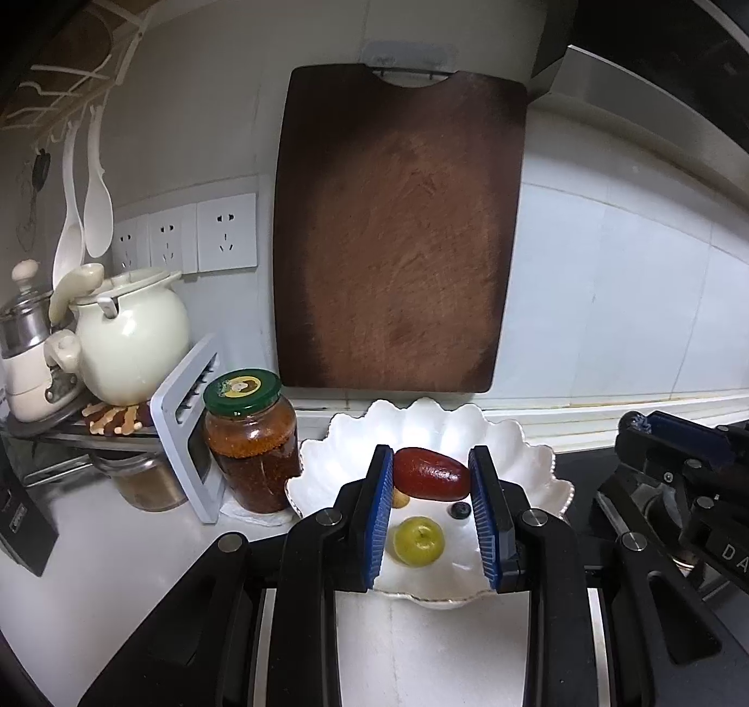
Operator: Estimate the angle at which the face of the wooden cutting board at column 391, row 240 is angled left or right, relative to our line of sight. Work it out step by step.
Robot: Normal (right, down, forward): x=-0.04, y=0.38, z=-0.92
Result: 0 degrees
